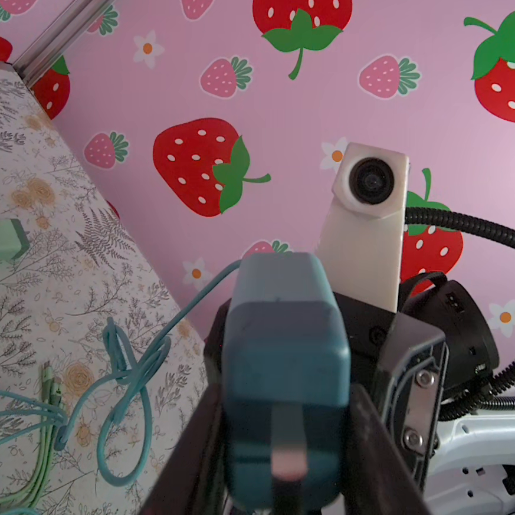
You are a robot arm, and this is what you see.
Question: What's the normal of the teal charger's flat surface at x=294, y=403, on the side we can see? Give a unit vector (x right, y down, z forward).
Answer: (-0.05, 0.27, -0.96)

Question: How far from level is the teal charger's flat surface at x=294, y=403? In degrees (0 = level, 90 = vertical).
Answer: 82°

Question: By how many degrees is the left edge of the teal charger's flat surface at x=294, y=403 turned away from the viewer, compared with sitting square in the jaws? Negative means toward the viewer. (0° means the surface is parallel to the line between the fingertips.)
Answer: 0

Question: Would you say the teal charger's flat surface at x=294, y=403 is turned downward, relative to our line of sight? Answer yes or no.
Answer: yes

